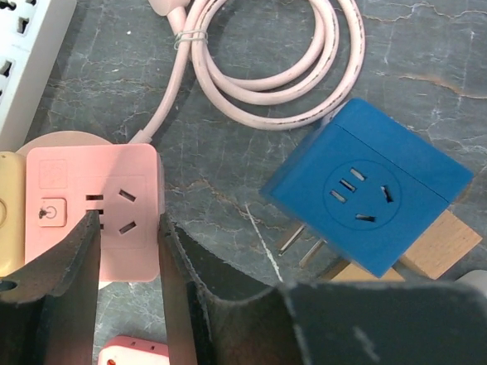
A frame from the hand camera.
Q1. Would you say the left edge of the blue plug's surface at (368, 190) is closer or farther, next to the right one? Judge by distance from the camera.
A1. closer

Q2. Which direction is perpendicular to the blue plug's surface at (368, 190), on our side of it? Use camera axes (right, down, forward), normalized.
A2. [0.07, -0.03, -1.00]

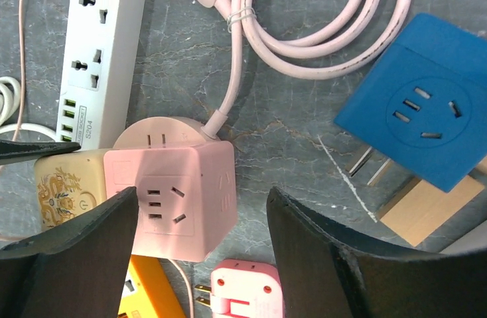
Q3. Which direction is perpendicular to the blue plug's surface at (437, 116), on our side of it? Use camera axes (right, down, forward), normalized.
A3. [-0.25, 0.09, -0.96]

